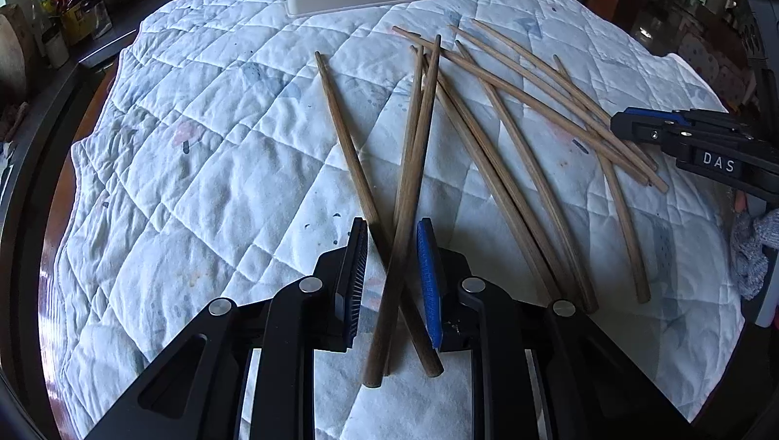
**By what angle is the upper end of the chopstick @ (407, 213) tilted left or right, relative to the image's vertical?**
11 deg right

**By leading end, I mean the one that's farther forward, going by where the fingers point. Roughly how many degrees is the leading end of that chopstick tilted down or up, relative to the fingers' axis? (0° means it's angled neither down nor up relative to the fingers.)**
33 deg up

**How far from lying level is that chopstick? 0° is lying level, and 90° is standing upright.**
1 deg

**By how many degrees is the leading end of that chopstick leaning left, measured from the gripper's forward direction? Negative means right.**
-13

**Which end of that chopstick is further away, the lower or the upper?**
upper

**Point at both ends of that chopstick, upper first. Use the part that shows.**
(438, 35) and (371, 387)

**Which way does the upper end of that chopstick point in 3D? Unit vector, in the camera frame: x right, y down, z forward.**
x=0.19, y=-0.86, z=0.47

